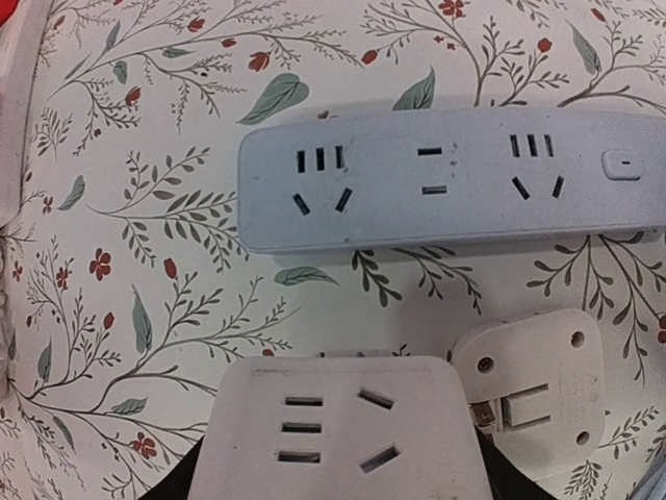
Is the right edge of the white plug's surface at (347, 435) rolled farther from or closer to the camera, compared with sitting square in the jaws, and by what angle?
Farther from the camera by 2 degrees.
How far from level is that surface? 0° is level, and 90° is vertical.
53 degrees.
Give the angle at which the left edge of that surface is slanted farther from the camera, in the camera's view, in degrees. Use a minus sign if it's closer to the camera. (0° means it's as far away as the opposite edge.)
-3
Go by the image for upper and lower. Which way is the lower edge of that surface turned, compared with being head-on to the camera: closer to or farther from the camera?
Closer to the camera.
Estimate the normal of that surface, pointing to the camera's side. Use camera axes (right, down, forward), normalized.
x=0.02, y=-0.84, z=-0.54
